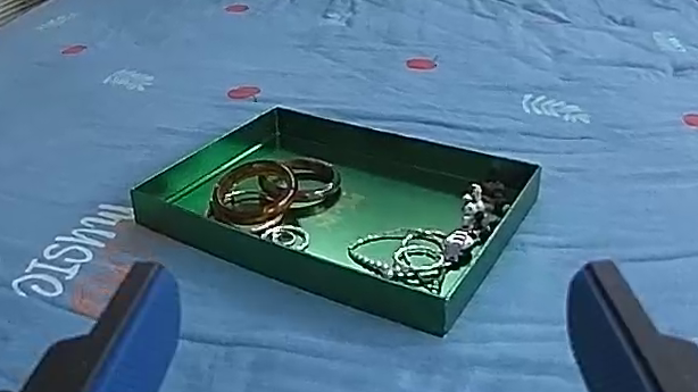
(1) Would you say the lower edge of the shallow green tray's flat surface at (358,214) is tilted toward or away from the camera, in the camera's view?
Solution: Toward
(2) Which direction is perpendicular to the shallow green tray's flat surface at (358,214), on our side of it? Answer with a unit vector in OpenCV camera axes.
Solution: x=-0.03, y=-0.85, z=-0.52
